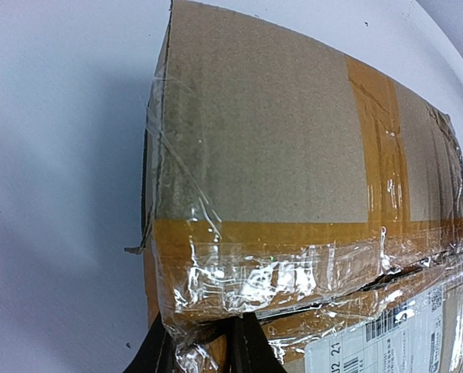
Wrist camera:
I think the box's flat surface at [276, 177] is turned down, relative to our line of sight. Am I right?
nope
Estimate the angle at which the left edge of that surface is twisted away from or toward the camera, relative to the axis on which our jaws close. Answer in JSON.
{"direction": "toward", "degrees": 20}
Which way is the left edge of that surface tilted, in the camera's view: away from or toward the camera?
toward
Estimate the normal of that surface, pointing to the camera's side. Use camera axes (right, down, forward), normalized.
(0.42, -0.17, -0.89)
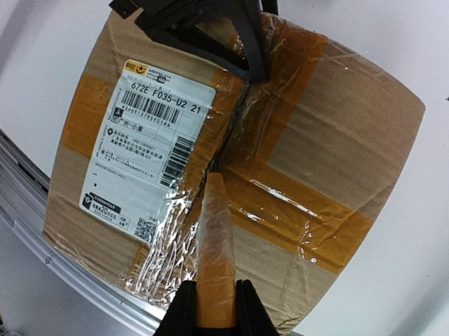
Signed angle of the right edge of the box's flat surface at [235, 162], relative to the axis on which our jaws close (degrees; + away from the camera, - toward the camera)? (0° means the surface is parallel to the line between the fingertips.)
-7
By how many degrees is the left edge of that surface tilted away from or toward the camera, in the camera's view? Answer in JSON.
{"direction": "away", "degrees": 3}
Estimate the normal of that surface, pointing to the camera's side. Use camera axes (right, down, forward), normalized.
(-0.10, 0.13, -0.99)
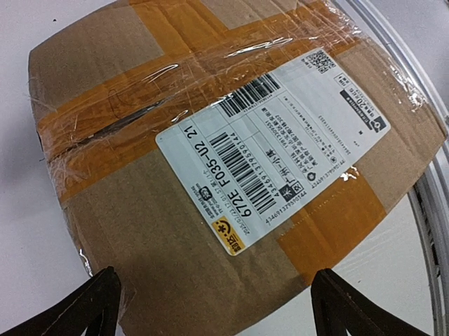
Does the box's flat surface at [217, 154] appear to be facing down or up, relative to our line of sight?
up
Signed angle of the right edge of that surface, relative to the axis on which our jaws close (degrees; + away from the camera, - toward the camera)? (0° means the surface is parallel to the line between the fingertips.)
0
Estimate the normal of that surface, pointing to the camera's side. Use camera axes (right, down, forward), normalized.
(0.02, -0.27, -0.96)
